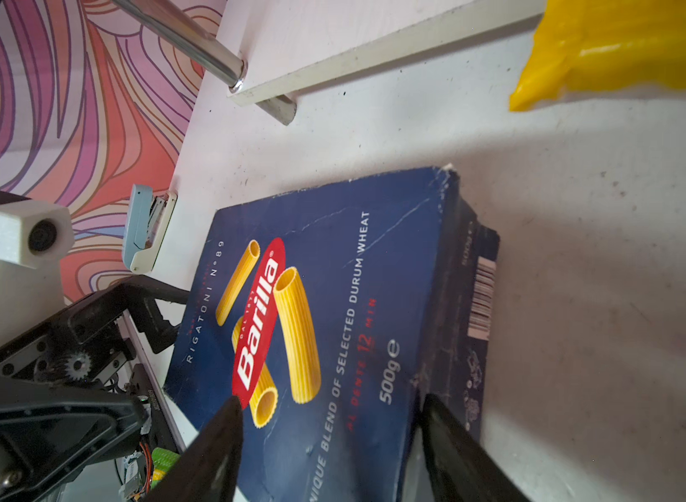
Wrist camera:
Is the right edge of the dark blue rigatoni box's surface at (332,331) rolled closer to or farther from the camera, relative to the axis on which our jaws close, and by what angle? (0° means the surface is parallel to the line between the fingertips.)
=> closer to the camera by 44 degrees
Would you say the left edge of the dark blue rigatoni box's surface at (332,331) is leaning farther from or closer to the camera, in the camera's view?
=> farther from the camera
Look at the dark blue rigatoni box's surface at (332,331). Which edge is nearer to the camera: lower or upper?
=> the lower edge
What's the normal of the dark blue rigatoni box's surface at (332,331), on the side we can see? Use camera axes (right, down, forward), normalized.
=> (-0.65, -0.30, -0.70)
